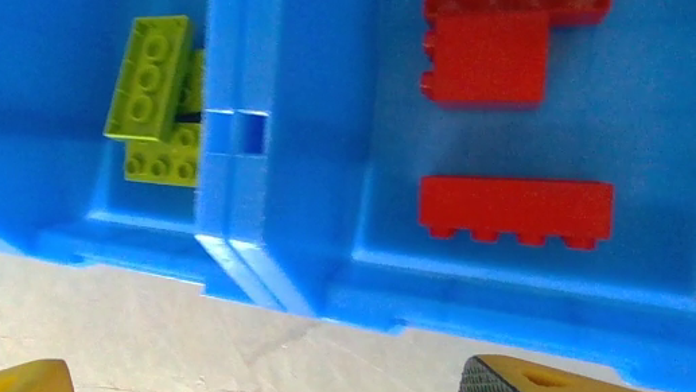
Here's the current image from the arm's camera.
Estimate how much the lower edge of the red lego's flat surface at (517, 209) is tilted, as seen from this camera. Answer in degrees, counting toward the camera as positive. -5
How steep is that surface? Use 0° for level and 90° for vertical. 0°
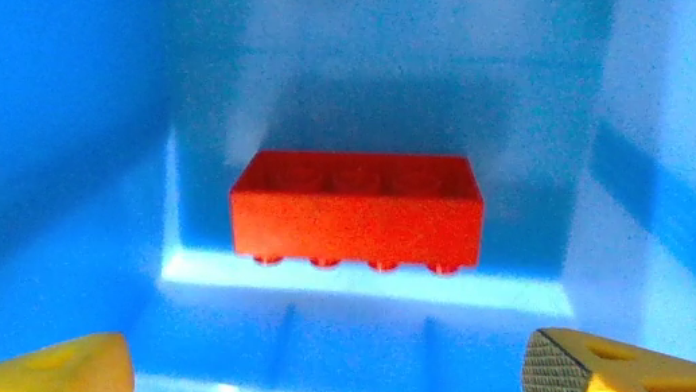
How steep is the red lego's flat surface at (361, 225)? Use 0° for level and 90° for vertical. 1°
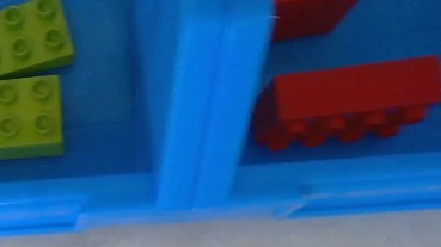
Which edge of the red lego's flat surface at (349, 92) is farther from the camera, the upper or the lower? upper
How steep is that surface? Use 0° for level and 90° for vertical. 1°
